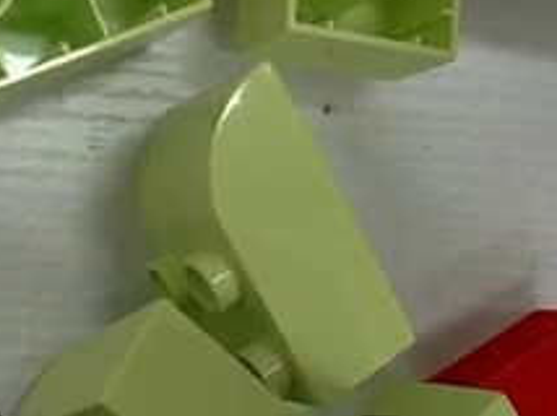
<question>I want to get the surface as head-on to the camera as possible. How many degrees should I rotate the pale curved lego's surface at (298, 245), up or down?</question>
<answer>Turn it down by 5 deg</answer>
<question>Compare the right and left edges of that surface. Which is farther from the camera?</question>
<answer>Right</answer>
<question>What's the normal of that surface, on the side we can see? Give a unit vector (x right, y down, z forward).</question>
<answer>(0.45, -0.11, -0.88)</answer>
